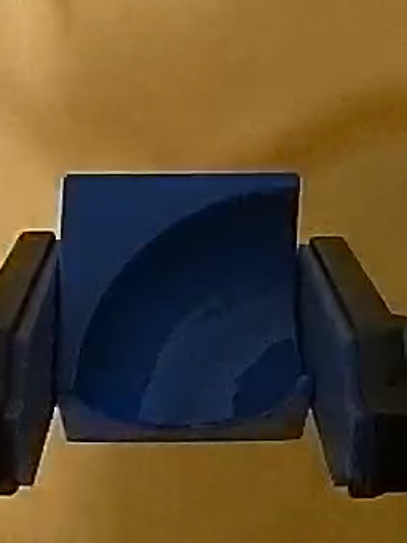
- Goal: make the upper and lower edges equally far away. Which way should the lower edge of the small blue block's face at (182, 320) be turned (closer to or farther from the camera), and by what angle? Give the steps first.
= Normal (right, down, forward): [0.14, -0.06, -0.99]
Result: turn it 1° farther from the camera
